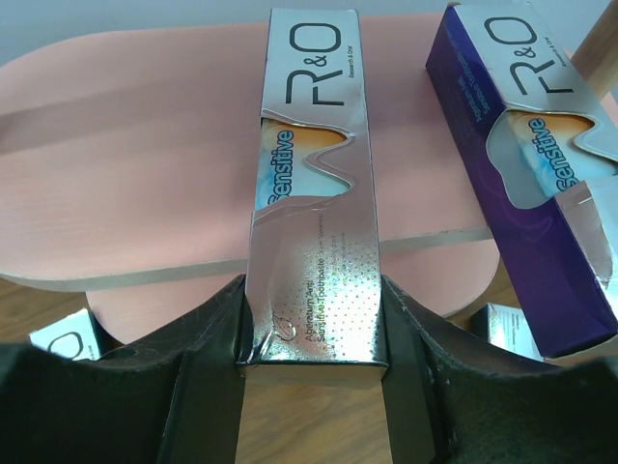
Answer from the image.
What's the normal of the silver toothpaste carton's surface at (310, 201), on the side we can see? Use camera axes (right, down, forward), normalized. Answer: x=0.02, y=-0.49, z=-0.87
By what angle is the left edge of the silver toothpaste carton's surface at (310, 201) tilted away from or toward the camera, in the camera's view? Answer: Toward by 1°.
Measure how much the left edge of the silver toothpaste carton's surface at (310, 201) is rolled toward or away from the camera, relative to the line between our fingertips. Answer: Toward by 2°.
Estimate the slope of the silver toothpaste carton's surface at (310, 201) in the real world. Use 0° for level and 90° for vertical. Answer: 1°.
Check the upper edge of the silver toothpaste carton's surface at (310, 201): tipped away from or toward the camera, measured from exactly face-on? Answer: Away.
